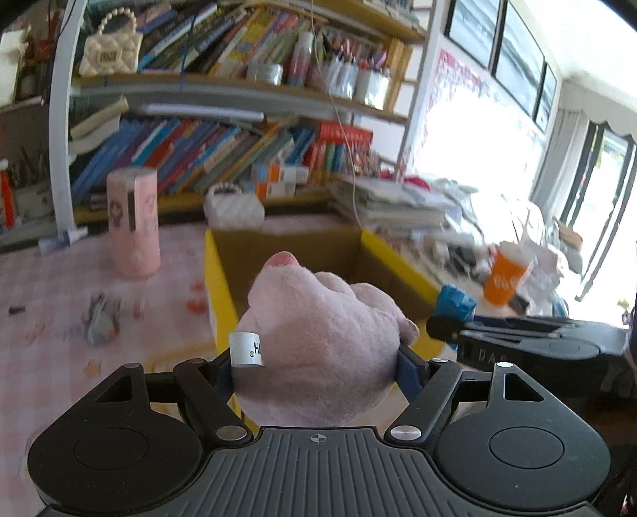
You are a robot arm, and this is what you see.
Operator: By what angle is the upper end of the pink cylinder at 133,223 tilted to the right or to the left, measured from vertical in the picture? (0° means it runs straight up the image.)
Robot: 3° left
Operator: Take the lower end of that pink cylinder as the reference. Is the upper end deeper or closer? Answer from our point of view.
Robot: closer
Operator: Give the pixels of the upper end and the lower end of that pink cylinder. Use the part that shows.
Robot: 133,167 and 138,279
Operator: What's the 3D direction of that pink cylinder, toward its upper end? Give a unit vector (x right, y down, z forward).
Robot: [0.21, -0.88, -0.44]
